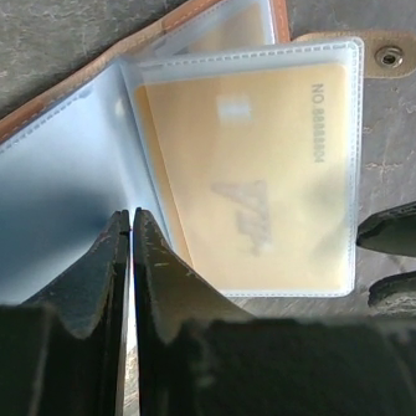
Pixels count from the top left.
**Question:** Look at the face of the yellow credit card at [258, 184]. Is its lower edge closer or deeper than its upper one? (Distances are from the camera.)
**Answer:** Deeper

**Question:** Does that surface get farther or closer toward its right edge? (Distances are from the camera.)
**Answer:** Closer

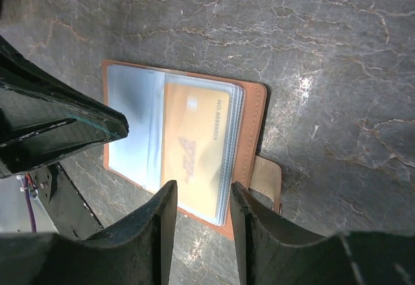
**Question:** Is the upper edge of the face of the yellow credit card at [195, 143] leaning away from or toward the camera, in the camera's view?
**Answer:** Toward

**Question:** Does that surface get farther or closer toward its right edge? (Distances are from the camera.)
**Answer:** Closer

